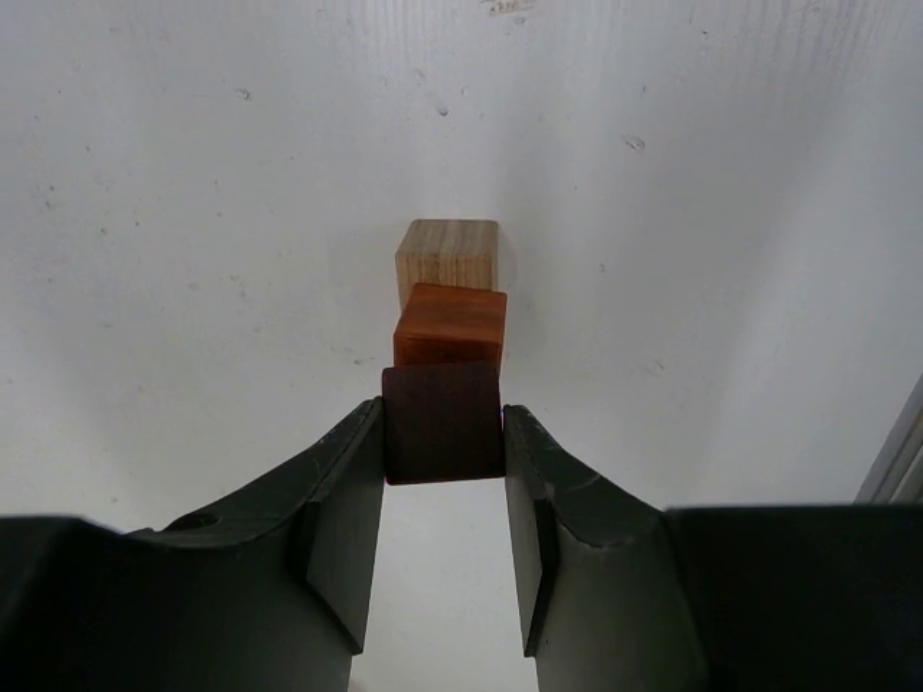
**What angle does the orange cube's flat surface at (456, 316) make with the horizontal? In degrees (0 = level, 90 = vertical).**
89°

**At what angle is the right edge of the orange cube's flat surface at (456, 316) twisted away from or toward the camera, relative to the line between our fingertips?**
away from the camera by 3°

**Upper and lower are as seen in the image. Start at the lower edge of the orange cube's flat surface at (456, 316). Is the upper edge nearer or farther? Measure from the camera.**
farther

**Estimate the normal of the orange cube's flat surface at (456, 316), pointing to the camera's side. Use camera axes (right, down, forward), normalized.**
(0.03, -0.82, -0.57)

